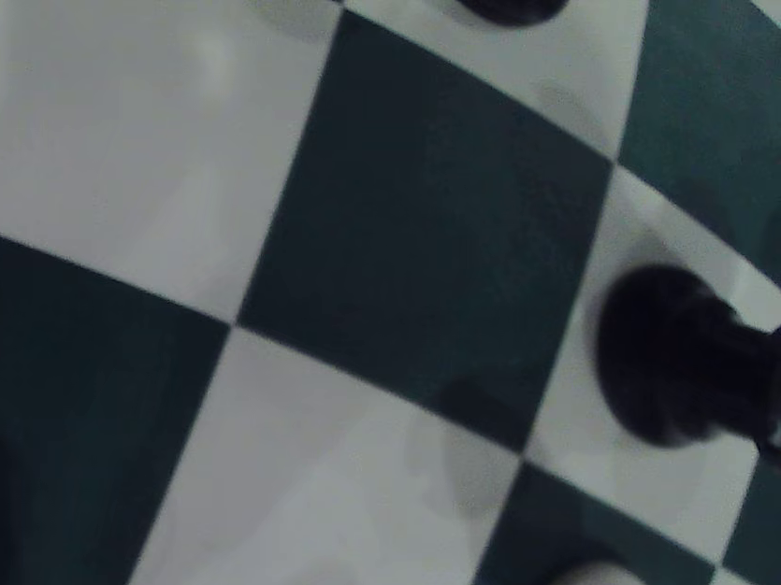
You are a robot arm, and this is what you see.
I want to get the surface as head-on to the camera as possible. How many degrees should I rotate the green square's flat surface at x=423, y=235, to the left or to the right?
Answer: turn it to the left by 22 degrees
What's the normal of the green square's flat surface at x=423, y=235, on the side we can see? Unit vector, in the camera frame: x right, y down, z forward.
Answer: (0.34, 0.08, -0.94)
